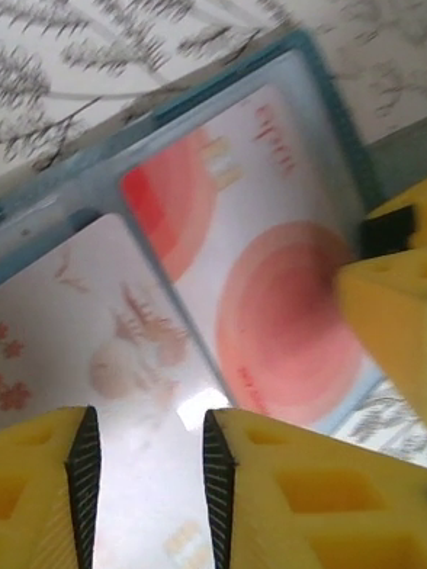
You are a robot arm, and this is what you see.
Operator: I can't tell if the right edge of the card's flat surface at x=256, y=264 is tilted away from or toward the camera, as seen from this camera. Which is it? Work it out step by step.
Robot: Normal (right, down, forward): x=0.58, y=0.02, z=-0.81
Result: Away.
